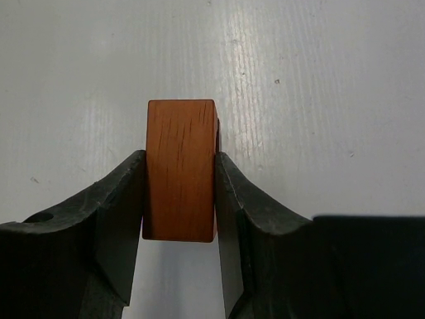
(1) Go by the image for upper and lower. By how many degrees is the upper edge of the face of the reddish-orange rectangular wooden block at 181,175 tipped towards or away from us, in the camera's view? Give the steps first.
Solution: Normal (right, down, forward): x=-0.01, y=-0.07, z=-1.00
Result: Away by 1 degree.
